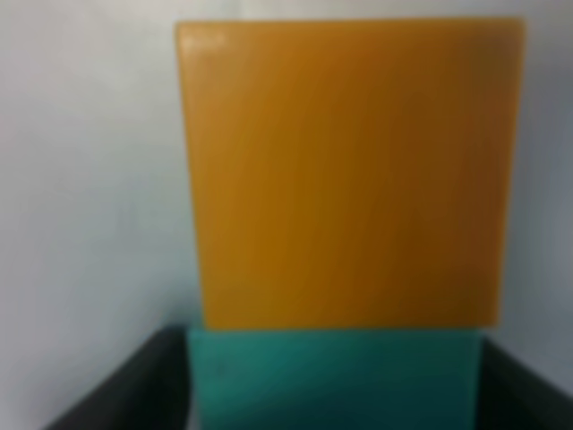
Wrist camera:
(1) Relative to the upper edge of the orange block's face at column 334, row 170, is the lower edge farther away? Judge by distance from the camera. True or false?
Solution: true
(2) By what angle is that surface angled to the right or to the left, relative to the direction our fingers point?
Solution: to the left by 3°
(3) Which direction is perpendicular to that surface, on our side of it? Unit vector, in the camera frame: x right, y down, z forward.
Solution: [-0.02, 0.36, -0.93]
